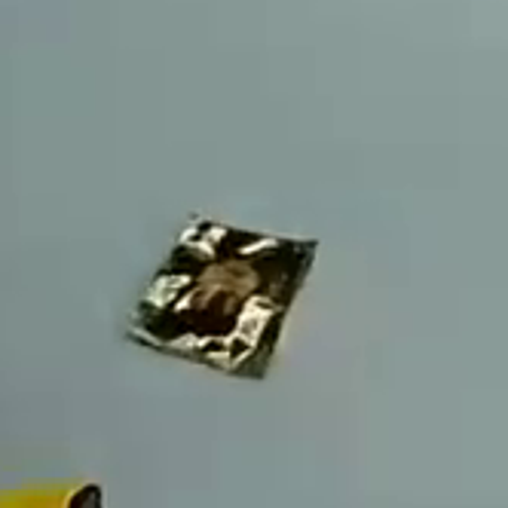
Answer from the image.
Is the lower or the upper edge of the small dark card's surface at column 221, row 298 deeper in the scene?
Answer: the upper edge
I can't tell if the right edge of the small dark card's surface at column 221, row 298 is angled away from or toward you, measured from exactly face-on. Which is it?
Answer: toward me
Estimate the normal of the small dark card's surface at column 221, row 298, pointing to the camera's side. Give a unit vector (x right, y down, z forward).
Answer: [-0.21, -0.61, -0.76]
